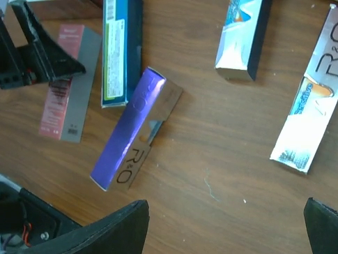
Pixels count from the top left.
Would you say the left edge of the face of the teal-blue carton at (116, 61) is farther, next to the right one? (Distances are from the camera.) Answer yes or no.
Yes.
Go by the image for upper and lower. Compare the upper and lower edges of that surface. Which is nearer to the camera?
The lower edge.
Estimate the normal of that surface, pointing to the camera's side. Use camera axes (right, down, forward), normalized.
(-0.54, -0.18, -0.82)
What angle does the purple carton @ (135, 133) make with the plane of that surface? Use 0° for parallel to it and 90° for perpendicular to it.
1°.
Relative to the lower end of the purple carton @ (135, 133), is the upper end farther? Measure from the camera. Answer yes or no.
No.
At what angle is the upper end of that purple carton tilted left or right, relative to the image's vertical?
Right by 27°.
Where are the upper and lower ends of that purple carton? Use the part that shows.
(165, 76) and (106, 190)
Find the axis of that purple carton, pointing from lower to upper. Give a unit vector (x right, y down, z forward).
(0.48, -0.87, -0.14)
